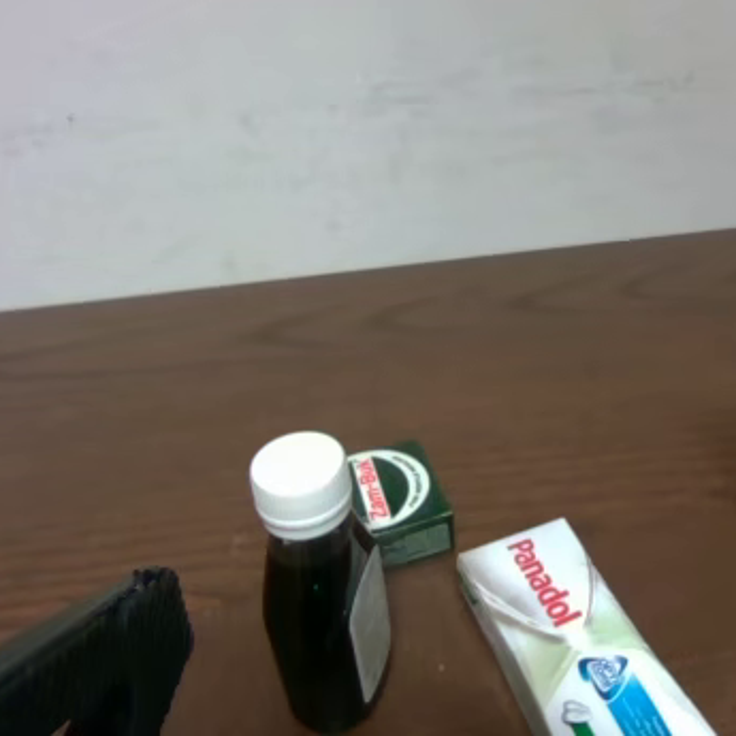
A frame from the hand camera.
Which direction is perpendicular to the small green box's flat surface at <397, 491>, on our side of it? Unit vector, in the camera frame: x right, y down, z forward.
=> (-0.09, -0.83, -0.54)
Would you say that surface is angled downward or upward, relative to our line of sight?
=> Up
